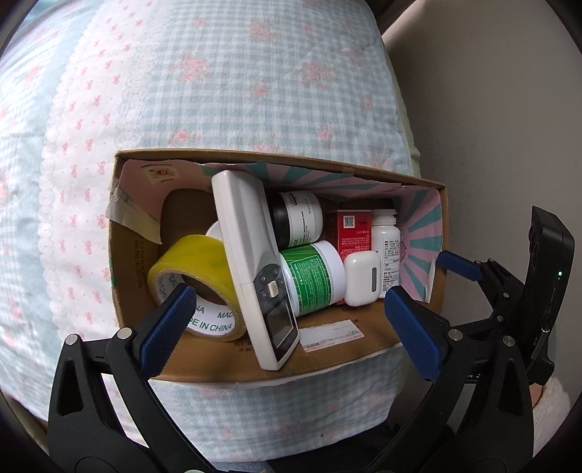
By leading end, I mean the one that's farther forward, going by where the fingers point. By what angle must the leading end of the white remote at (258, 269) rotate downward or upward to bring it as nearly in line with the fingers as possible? turn it downward by 72°
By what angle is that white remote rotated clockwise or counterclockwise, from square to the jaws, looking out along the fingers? counterclockwise by 13°
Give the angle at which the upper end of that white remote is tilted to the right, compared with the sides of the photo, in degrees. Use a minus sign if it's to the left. -13
